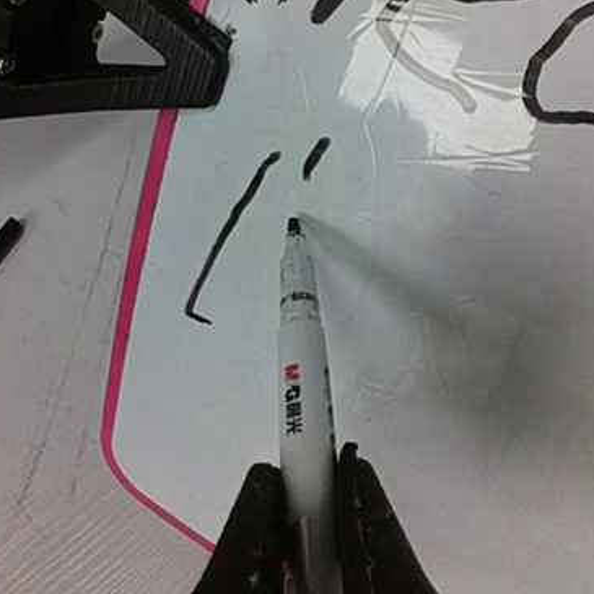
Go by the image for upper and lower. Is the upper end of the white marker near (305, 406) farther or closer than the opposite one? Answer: Farther.
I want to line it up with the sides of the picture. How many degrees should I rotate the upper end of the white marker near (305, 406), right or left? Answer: Turn it 4 deg right.
